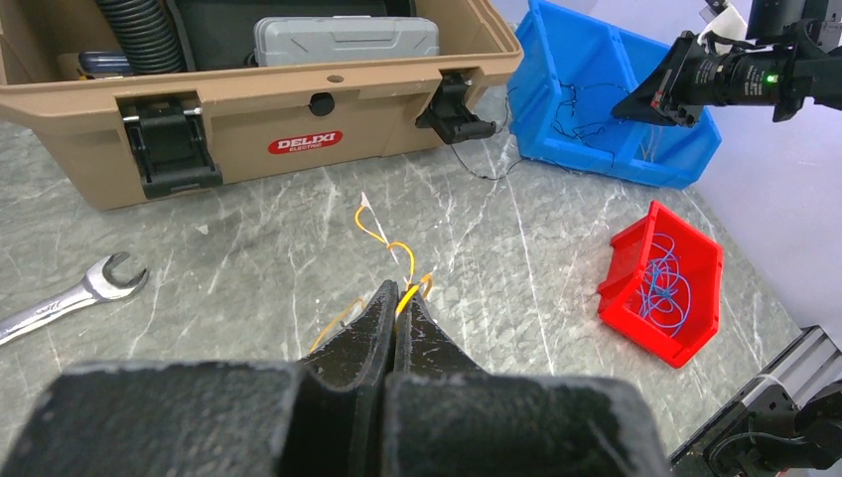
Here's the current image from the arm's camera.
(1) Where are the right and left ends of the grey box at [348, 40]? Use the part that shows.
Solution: [438, 39] and [253, 42]
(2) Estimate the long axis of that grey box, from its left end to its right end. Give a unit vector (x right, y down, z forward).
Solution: (0.83, -0.24, 0.50)
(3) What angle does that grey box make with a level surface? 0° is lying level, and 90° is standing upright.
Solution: 2°
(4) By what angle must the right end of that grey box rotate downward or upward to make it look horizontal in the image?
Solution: turn it downward by 1°
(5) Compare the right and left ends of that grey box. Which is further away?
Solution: the right end
